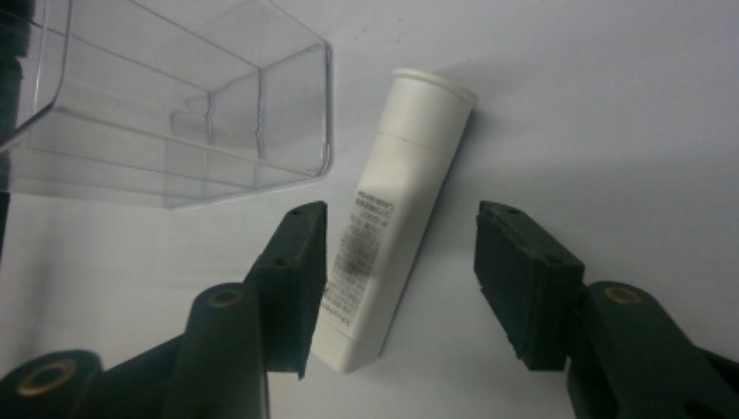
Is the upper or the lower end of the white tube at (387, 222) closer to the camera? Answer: the upper end
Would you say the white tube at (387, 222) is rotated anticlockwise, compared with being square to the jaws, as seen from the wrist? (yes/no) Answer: no
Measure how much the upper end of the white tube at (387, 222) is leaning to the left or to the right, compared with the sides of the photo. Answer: to the right by 19 deg
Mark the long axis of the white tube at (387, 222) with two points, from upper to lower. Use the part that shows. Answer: (437, 75) and (336, 370)
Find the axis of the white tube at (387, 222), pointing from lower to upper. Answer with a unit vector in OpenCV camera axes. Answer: x=0.30, y=-0.93, z=-0.21
